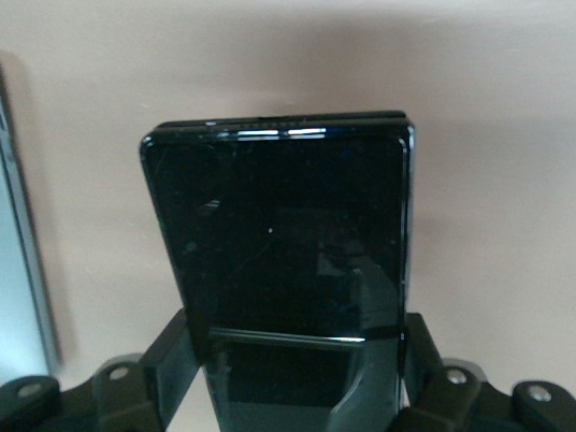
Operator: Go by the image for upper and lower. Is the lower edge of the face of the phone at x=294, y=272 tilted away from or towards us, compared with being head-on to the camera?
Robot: away
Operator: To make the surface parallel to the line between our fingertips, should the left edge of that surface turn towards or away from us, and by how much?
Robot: turn it 5° towards us
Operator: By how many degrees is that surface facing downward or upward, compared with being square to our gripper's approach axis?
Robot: 17° down
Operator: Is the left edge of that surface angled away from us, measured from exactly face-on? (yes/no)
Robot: yes
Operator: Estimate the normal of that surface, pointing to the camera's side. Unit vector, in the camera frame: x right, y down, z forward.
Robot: [-0.16, 0.49, -0.86]
